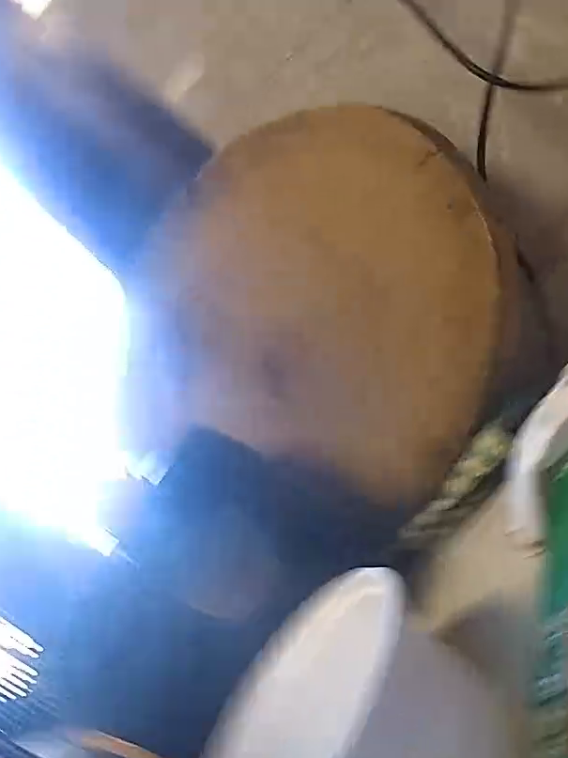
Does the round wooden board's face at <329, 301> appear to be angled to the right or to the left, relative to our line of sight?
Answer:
To the left
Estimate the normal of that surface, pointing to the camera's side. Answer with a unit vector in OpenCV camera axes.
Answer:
x=-0.53, y=0.13, z=-0.84
